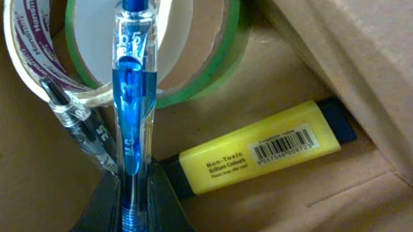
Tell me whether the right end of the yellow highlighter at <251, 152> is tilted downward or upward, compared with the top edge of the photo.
upward

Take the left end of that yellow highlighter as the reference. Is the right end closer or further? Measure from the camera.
closer

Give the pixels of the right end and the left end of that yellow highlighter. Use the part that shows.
<350, 117> and <167, 181>

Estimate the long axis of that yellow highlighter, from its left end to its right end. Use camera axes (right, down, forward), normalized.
x=0.89, y=-0.40, z=-0.22

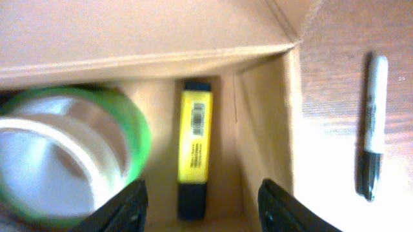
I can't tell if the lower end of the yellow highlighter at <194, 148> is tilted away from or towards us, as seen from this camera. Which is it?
away from us

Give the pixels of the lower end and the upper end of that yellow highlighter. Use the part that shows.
<191, 219> and <197, 82>

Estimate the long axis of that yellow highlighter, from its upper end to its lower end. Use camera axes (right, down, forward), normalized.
x=-0.05, y=0.99, z=0.09

